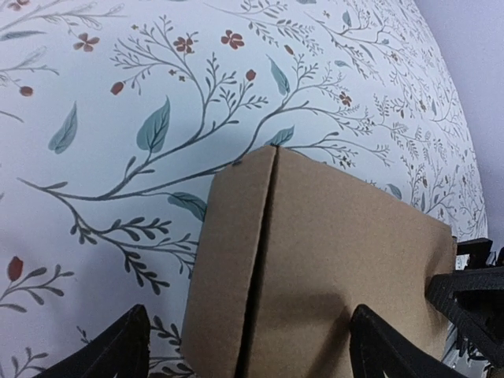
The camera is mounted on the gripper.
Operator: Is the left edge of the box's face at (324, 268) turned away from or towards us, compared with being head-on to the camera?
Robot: towards
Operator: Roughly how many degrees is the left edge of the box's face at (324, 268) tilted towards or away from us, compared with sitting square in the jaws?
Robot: 27° towards
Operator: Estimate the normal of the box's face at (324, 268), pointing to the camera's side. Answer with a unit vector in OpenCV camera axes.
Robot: [0.46, -0.17, -0.87]
